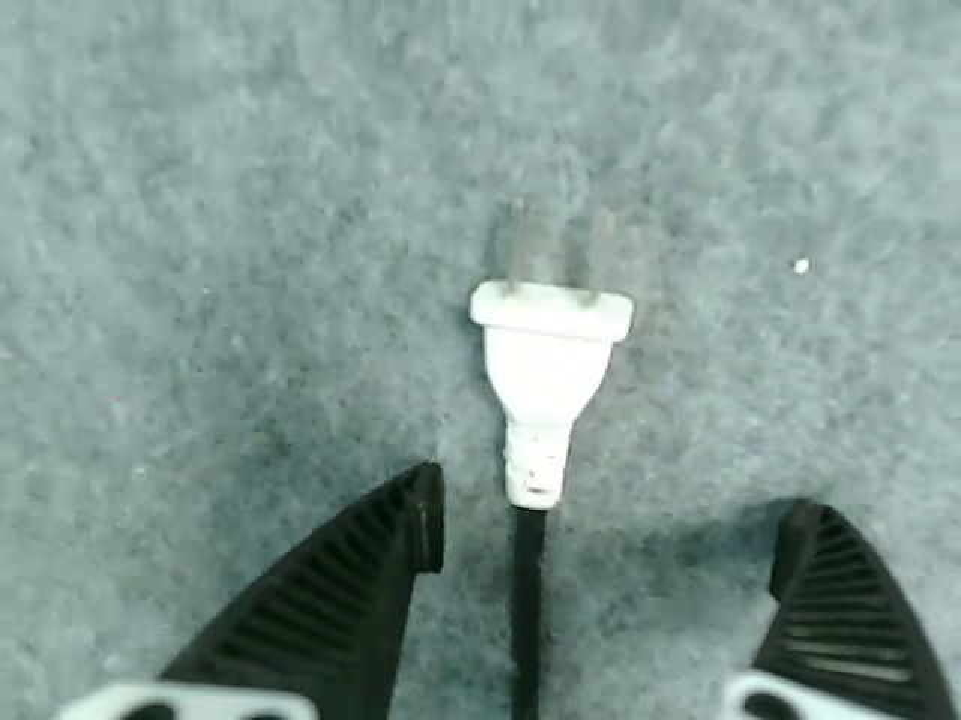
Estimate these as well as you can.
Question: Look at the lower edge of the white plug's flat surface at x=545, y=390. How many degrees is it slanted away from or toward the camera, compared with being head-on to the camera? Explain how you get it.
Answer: Normal (right, down, forward): x=-0.19, y=0.31, z=-0.93
Result: 21 deg away

